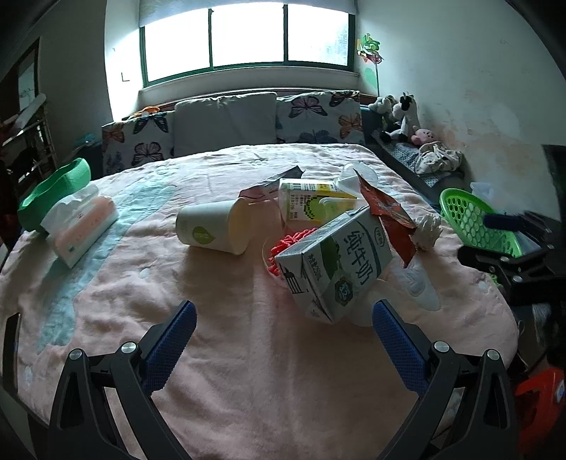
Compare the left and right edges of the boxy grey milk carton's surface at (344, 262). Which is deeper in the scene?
right

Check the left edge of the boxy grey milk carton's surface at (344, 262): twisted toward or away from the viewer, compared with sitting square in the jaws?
toward

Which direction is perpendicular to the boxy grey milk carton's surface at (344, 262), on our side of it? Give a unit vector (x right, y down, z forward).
[0.53, -0.16, -0.83]

